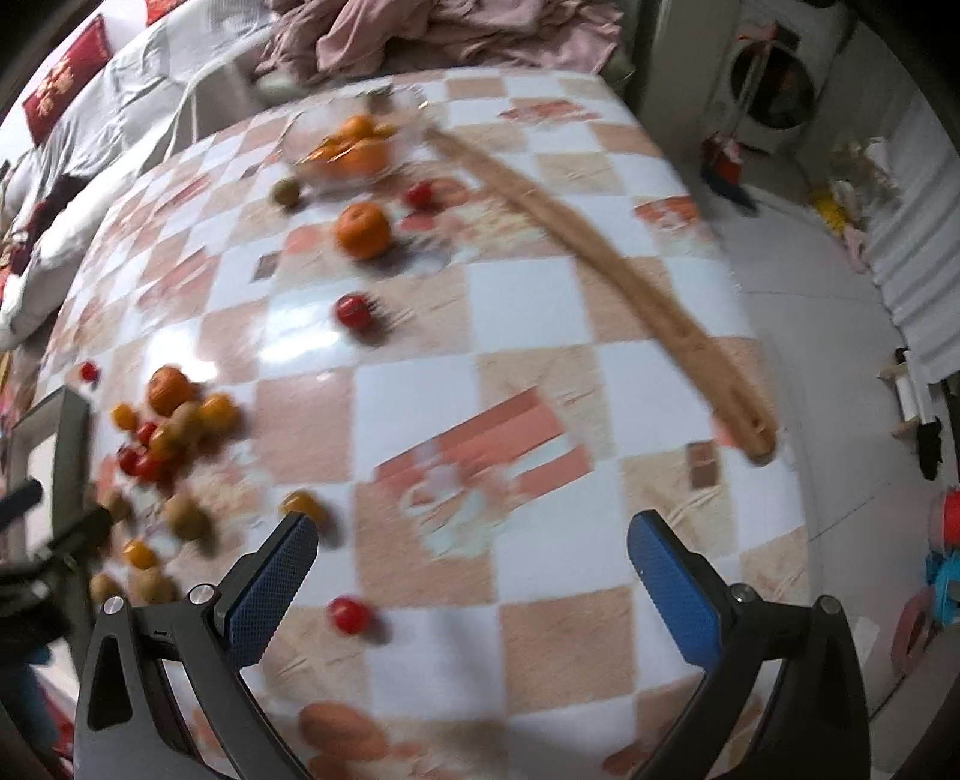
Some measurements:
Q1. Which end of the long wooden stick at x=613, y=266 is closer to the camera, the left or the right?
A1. The right end.

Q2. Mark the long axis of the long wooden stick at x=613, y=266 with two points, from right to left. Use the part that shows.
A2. x=774, y=457 and x=409, y=122

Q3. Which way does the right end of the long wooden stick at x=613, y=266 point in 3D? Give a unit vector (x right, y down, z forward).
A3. x=0.59, y=0.74, z=-0.32

